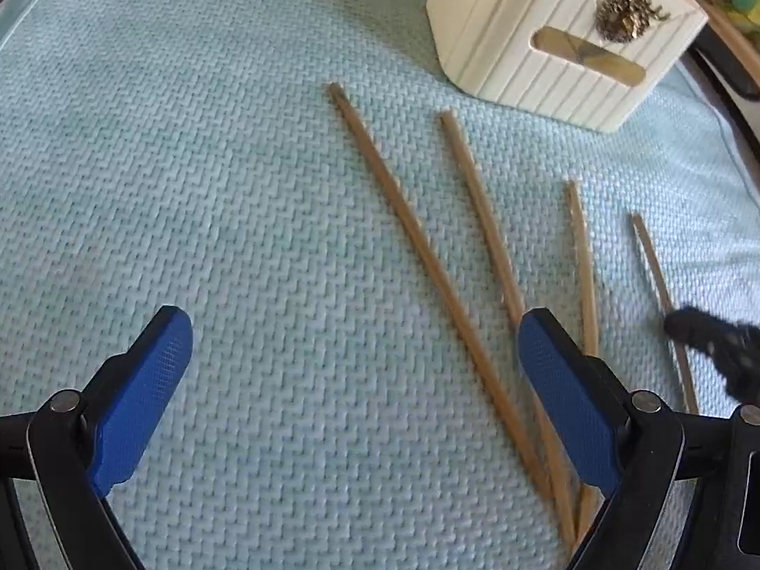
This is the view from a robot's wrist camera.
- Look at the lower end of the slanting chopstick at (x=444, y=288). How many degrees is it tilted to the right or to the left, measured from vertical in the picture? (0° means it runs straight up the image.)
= 28° right
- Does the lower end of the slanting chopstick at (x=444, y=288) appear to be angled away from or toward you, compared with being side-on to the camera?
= Toward
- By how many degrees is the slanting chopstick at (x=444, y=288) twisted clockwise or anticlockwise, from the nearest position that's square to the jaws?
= 31° anticlockwise
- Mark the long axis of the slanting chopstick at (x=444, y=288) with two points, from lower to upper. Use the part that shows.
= (x=547, y=493) and (x=332, y=82)
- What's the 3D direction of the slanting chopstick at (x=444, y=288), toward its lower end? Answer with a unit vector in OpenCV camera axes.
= [0.42, 0.88, -0.24]
